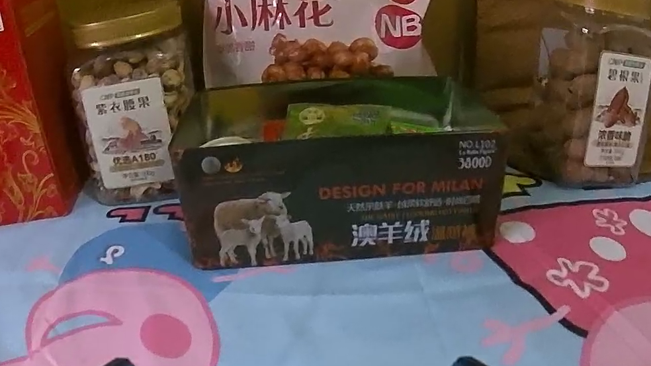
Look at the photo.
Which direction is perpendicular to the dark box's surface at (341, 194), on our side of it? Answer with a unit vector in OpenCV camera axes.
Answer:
(0.08, 0.44, -0.89)
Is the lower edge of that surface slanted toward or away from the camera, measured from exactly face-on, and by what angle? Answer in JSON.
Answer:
{"direction": "away", "degrees": 28}
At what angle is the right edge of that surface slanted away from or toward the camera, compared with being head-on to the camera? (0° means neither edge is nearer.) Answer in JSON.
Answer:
{"direction": "away", "degrees": 7}
